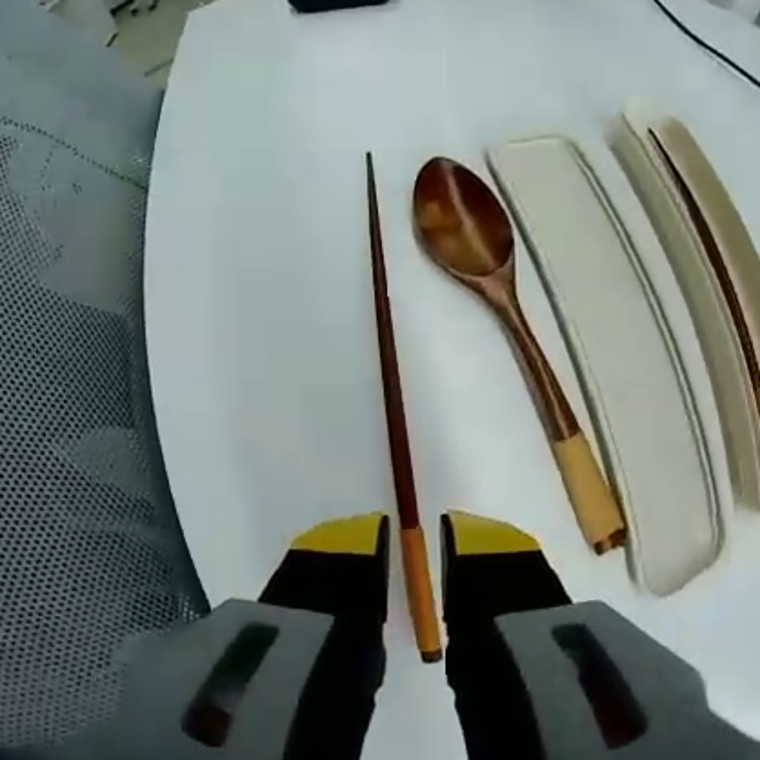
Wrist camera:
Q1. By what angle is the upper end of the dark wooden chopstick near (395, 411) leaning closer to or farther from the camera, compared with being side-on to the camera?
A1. Farther from the camera by 11°

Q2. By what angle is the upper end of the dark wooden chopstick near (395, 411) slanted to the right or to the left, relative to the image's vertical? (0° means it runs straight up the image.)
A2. To the left by 7°

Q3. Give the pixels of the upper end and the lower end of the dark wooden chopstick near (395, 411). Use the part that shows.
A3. (367, 155) and (428, 663)

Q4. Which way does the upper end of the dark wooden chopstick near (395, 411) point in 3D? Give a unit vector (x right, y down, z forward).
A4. (-0.10, -0.97, 0.21)

